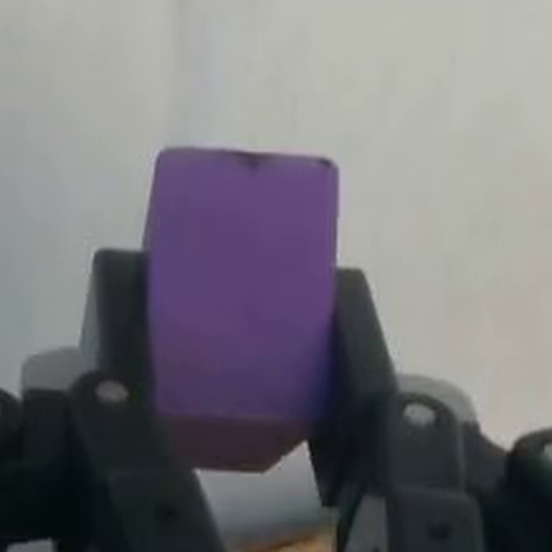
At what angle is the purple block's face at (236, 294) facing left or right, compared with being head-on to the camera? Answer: 10 deg right
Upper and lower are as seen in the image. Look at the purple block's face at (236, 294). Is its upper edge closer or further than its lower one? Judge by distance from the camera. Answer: further
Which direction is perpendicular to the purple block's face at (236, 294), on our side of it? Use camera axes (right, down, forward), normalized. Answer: (0.18, -0.34, -0.92)
